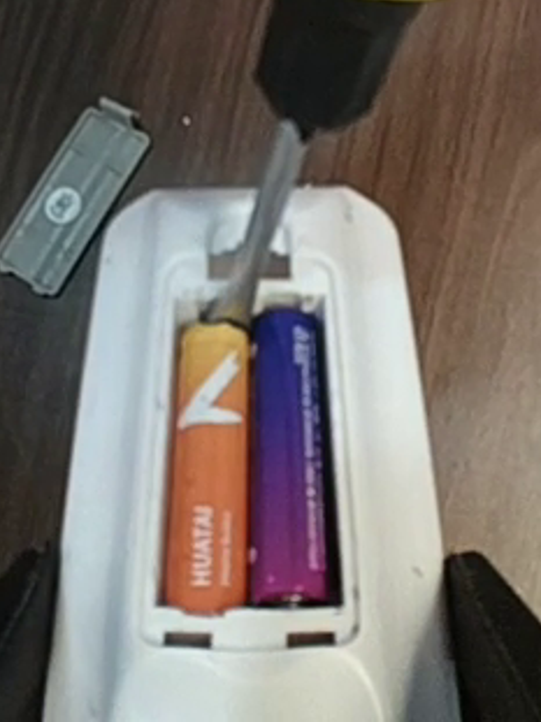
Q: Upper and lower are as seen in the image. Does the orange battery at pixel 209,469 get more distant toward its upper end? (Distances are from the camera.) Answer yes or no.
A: yes
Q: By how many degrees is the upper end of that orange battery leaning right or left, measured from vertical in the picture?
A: right by 2°
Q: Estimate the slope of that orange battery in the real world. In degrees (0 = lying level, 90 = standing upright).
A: 27°
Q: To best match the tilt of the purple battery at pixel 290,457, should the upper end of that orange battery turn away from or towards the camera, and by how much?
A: turn it towards the camera by 1°
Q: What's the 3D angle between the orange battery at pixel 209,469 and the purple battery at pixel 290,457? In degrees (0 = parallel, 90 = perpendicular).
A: 2°
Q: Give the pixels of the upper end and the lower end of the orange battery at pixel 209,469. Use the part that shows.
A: 214,324 and 204,613
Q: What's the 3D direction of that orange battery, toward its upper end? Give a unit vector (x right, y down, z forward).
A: x=-0.01, y=-0.83, z=0.55
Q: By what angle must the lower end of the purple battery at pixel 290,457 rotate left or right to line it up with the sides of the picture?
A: 0°
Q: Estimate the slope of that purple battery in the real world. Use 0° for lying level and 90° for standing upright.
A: 26°
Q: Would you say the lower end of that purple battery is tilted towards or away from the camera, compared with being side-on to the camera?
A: towards
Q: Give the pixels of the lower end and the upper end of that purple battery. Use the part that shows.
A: 290,604 and 288,309
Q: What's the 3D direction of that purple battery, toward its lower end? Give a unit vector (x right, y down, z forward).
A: x=0.00, y=0.85, z=-0.53
